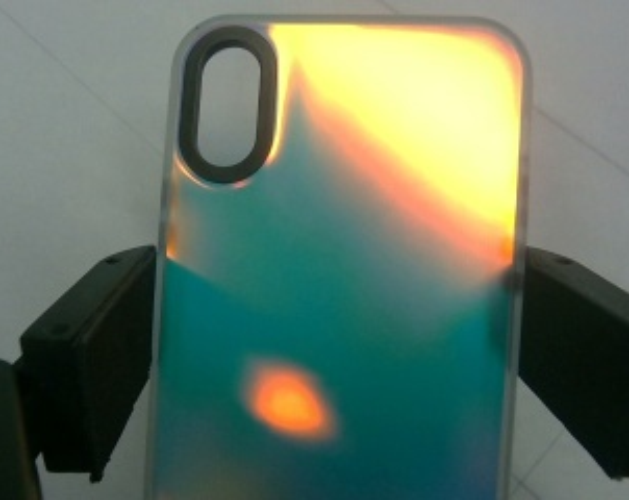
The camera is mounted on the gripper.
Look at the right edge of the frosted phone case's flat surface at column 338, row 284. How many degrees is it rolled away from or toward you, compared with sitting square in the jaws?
4 degrees toward me

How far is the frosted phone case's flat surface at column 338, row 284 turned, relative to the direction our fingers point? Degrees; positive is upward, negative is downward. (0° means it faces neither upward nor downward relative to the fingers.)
18

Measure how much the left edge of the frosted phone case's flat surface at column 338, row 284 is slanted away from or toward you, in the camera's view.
3 degrees toward me

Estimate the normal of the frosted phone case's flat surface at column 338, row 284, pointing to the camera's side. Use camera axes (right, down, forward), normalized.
[0.00, 0.00, -1.00]

